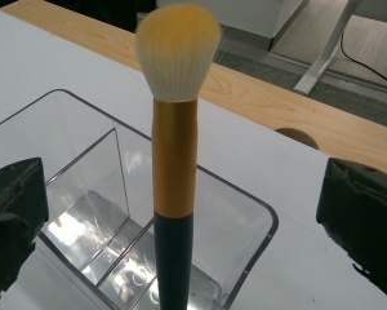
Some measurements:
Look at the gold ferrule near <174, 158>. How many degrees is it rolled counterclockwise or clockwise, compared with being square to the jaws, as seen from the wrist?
counterclockwise by 1 degree
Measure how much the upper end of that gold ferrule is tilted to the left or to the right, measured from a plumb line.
to the left by 3 degrees
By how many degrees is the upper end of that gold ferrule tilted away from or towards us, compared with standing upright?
away from us by 29 degrees
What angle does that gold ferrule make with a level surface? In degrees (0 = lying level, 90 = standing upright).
61 degrees
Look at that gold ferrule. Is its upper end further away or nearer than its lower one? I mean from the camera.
nearer
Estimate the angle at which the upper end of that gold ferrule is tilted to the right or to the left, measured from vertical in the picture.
0 degrees
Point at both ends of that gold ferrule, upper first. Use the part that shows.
<174, 99> and <173, 217>
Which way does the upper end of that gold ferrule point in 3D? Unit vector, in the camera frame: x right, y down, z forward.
x=0.03, y=-0.93, z=-0.36
